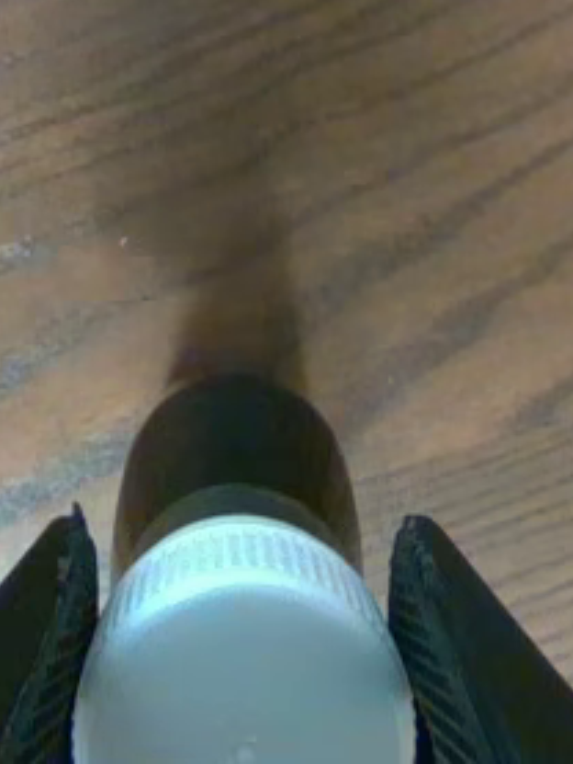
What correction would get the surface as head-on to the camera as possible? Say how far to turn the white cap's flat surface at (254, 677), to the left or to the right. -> turn it to the left by 7 degrees
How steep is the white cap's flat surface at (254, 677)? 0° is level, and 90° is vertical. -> 5 degrees
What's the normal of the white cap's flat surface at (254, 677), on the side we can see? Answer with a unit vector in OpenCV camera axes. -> (0.15, 0.03, -0.99)
